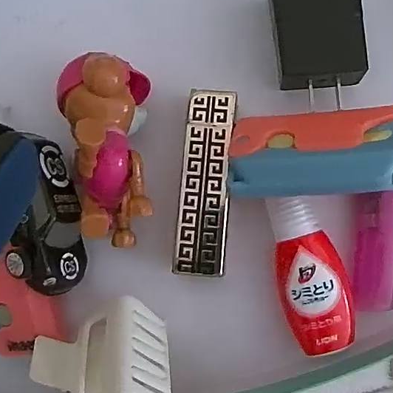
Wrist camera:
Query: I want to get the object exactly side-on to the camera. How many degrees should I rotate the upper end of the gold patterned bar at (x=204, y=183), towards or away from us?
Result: turn it 6 deg towards us
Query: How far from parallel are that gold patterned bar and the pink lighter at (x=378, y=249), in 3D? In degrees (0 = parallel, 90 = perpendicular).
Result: 4 deg
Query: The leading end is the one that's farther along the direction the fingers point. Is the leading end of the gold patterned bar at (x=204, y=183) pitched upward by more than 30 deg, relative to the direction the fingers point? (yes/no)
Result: yes
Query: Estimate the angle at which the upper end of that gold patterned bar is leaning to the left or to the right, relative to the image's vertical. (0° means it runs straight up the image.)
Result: 3 deg right
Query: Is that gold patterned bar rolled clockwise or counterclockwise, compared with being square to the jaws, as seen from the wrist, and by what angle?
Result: 3 deg CW
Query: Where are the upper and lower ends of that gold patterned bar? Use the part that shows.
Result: (x=209, y=90) and (x=199, y=275)
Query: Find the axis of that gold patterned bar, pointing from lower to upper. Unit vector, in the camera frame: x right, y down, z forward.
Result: [0.06, -1.00, 0.07]
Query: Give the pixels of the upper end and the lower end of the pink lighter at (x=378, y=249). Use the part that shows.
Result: (x=381, y=187) and (x=372, y=311)
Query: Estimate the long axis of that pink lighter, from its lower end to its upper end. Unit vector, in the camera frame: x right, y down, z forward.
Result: [0.13, -0.99, 0.07]
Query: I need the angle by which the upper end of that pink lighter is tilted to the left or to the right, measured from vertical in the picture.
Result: 4 deg right
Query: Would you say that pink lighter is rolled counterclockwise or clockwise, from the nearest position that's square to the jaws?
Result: CW
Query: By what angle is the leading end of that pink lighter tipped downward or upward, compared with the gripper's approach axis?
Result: 46 deg up
